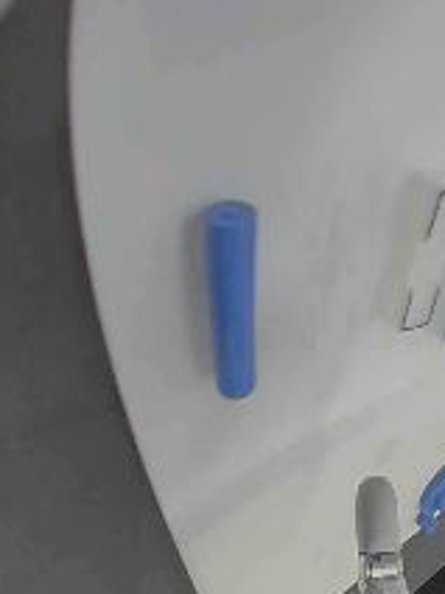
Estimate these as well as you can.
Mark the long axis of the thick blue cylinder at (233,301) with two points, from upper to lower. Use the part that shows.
(235,202) and (236,397)

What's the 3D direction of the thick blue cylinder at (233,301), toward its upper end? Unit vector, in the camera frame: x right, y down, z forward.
x=-0.05, y=-0.86, z=-0.51

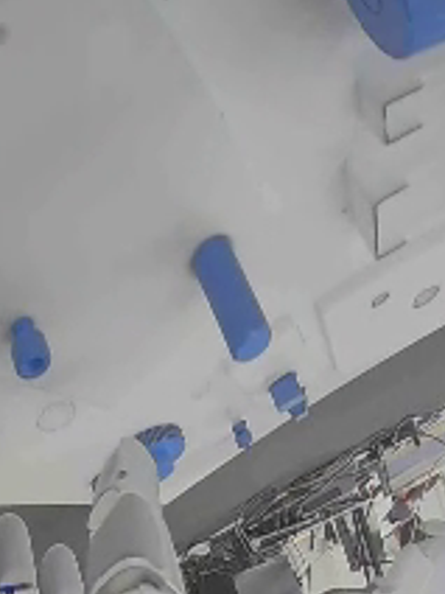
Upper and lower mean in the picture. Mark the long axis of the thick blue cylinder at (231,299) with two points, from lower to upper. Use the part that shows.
(256,356) and (204,242)

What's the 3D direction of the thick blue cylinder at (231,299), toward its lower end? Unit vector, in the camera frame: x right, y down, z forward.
x=0.40, y=0.74, z=-0.53

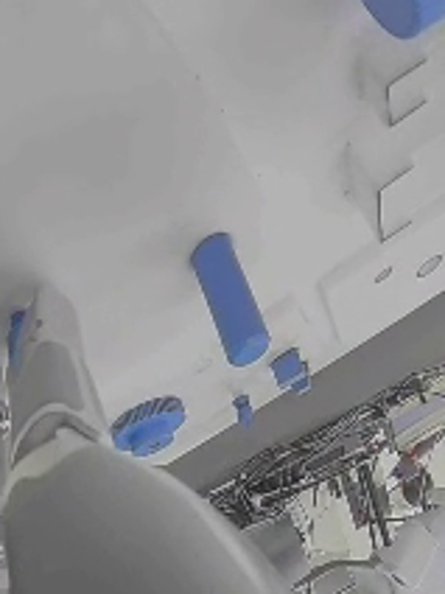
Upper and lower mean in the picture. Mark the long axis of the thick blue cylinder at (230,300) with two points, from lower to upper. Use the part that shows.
(254,360) and (205,241)

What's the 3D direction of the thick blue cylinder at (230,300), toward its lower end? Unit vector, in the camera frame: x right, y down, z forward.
x=0.40, y=0.79, z=-0.48

